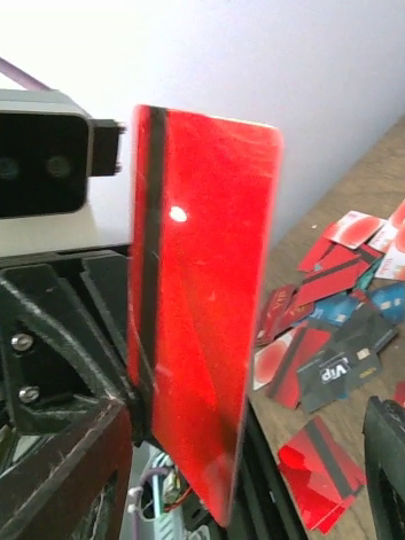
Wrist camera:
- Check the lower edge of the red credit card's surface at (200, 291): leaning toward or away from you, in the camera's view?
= Away
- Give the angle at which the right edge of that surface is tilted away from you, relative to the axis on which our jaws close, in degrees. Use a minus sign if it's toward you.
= -50
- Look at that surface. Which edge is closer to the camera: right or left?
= Right
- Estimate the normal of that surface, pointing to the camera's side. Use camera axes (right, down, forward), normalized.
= [-0.82, 0.15, -0.55]
